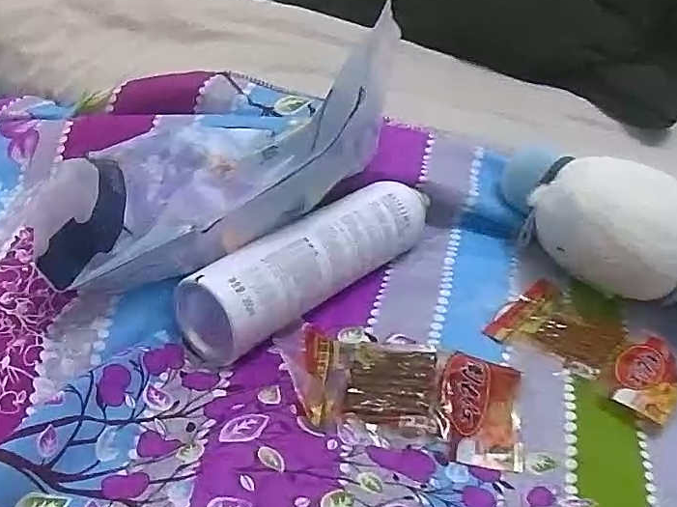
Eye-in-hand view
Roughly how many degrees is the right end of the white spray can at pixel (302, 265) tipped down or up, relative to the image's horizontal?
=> 29 deg up.
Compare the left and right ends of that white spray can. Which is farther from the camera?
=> Right.
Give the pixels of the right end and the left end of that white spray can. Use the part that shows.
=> (427, 199) and (182, 338)
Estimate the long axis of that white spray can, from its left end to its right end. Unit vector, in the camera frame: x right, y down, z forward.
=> (0.65, -0.36, 0.67)
